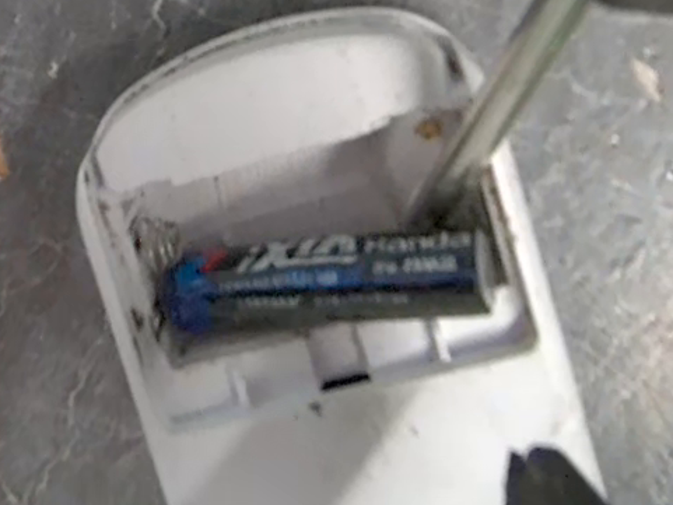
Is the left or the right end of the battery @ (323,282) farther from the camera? Left
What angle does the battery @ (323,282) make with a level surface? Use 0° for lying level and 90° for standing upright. 7°
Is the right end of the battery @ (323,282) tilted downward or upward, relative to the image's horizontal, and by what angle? Up by 6°
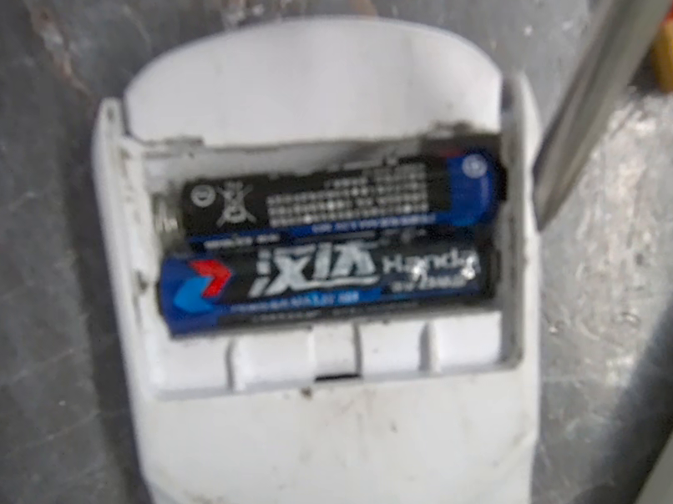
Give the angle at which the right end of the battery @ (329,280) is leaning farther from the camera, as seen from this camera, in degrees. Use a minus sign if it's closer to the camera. 1
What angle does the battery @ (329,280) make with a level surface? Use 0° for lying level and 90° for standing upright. 1°
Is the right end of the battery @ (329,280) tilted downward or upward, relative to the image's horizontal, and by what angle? Up by 6°
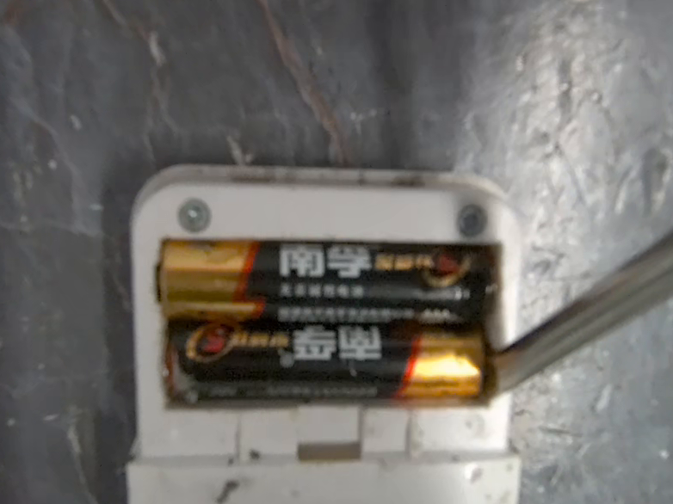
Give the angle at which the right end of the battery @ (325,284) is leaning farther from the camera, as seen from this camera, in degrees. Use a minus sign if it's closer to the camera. 8
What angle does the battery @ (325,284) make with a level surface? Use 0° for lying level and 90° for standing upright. 1°
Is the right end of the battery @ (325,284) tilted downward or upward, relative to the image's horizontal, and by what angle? Down by 1°
